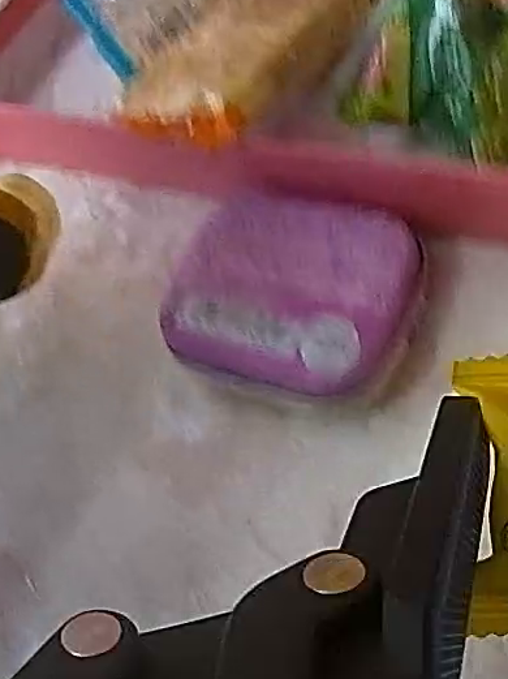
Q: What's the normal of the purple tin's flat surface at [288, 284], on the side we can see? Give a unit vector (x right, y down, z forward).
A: [-0.36, -0.49, -0.79]
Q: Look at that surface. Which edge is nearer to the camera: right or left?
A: Right.
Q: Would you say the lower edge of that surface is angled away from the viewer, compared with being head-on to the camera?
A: No.
